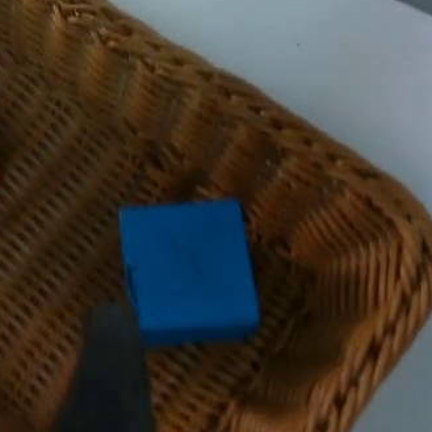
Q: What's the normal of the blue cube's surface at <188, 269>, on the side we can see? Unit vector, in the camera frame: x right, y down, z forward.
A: x=0.08, y=-0.27, z=-0.96
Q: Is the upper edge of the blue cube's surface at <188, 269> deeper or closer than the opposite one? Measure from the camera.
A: deeper
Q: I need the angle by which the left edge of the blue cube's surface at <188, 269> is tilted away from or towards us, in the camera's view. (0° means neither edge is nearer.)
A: 3° towards
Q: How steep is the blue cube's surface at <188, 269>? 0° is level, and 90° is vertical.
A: 4°
